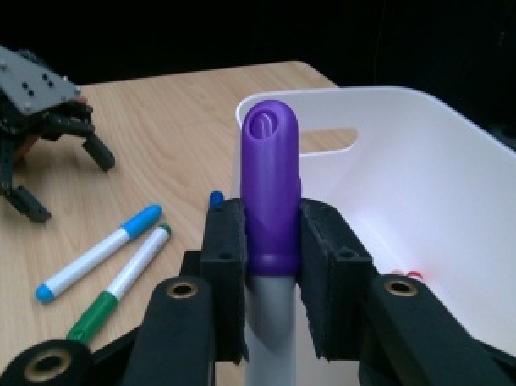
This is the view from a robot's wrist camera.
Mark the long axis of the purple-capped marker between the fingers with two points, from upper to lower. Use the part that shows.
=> column 268, row 100 and column 273, row 275
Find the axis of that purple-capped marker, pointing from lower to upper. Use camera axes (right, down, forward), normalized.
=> [-0.02, -0.99, 0.16]
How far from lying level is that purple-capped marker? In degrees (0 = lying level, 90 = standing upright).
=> 38 degrees
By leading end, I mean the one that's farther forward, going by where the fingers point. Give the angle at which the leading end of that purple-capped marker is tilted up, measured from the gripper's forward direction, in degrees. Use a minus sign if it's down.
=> 64
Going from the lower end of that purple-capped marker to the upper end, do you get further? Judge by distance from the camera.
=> yes
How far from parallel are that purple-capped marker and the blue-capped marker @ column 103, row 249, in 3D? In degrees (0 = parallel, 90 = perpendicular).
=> 54 degrees
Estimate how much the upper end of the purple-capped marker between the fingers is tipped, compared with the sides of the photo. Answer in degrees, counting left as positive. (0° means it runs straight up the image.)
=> 2
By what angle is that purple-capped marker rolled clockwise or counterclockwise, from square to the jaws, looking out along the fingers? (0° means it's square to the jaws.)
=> 1 degree counterclockwise
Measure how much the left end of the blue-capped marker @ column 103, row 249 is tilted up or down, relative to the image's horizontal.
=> 36 degrees down
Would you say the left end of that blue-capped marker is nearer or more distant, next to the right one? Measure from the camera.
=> nearer
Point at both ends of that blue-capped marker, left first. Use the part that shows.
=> column 37, row 298 and column 161, row 207
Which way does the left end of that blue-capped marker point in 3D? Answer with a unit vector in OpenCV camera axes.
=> [-0.55, 0.50, -0.66]
